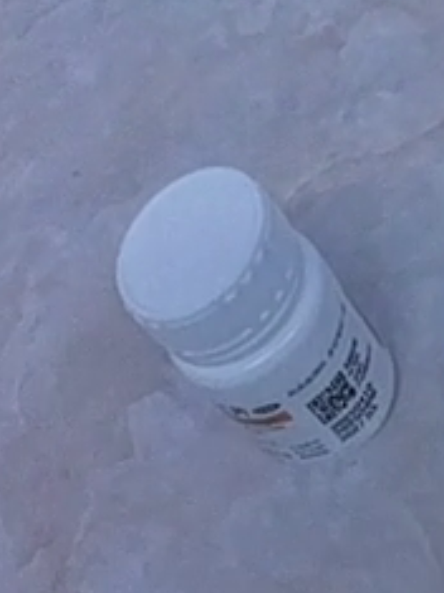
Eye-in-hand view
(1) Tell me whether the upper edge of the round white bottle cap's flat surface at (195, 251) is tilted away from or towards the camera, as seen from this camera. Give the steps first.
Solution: Normal (right, down, forward): (-0.48, -0.47, -0.74)
Result: away from the camera
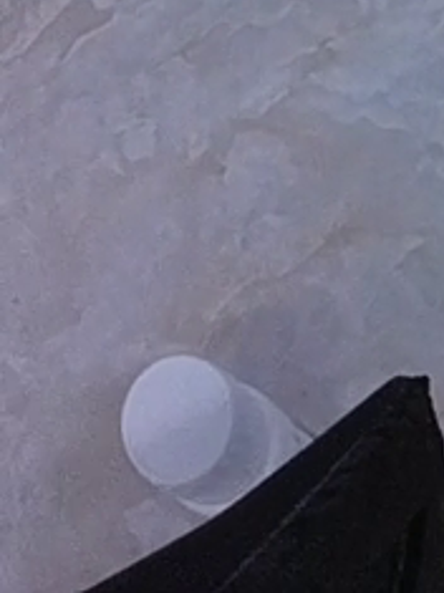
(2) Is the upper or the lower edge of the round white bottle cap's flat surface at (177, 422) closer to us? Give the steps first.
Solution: Normal (right, down, forward): (-0.44, -0.38, -0.81)
Result: the lower edge
